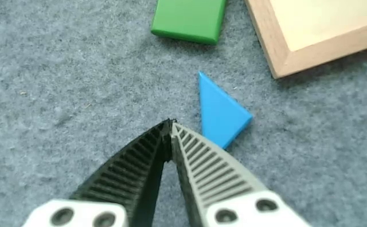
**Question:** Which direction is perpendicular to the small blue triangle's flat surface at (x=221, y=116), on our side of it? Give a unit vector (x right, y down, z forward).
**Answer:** [-0.18, -0.01, -0.98]

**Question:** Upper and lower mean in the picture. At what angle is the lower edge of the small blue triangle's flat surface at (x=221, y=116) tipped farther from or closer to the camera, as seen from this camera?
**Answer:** 0 deg

